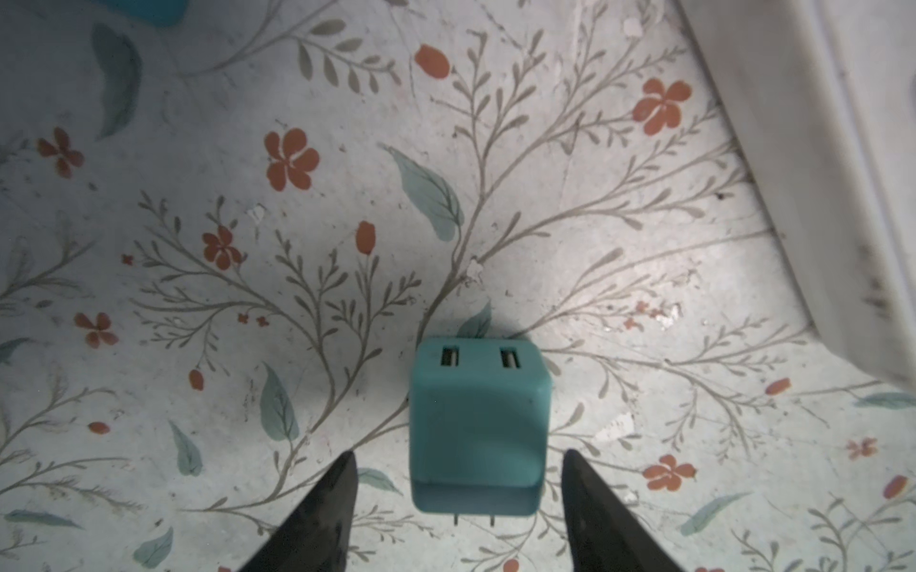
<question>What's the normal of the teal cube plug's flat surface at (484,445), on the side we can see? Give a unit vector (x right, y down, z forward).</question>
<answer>[-0.03, 0.21, -0.98]</answer>
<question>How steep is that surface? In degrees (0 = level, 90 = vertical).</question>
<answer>7 deg</answer>
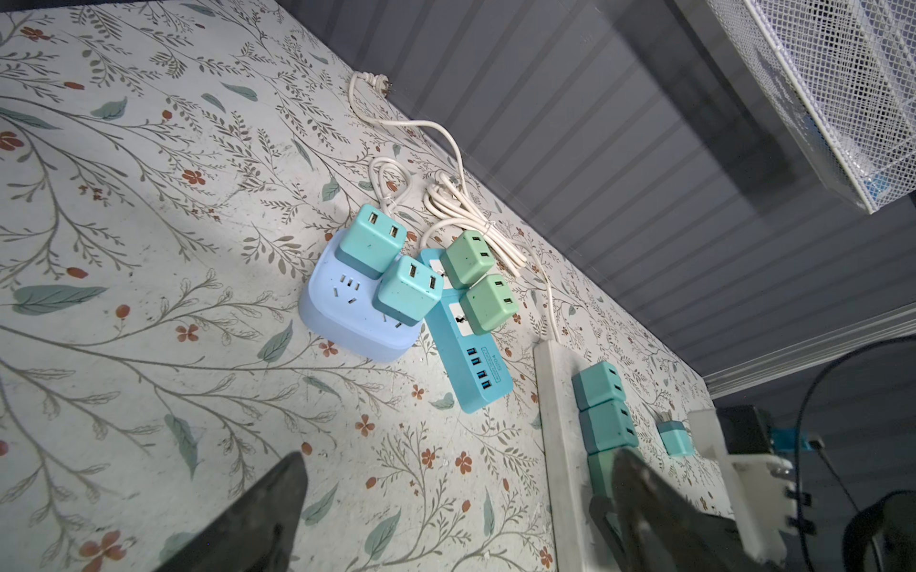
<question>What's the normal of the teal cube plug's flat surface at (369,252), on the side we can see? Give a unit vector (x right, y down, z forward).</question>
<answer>[-0.08, 0.69, -0.72]</answer>
